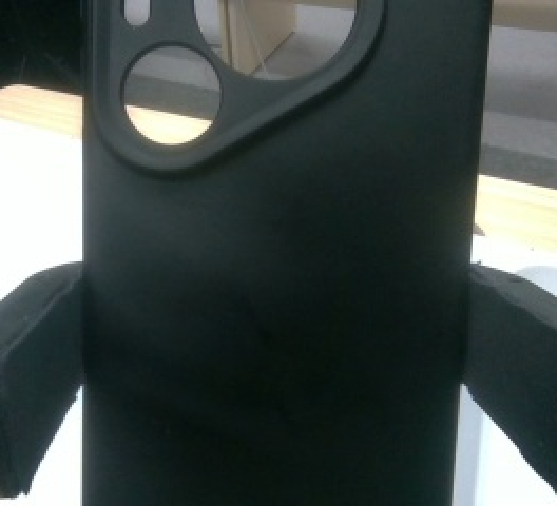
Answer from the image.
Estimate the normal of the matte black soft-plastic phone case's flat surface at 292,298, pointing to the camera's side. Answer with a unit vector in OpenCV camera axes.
(0.09, 0.14, -0.99)
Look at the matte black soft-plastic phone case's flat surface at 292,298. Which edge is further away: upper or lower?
the lower edge
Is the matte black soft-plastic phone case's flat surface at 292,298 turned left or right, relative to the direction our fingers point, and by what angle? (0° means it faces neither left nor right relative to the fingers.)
1 degree left
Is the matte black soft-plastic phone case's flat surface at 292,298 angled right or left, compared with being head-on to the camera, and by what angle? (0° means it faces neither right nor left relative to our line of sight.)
7 degrees right
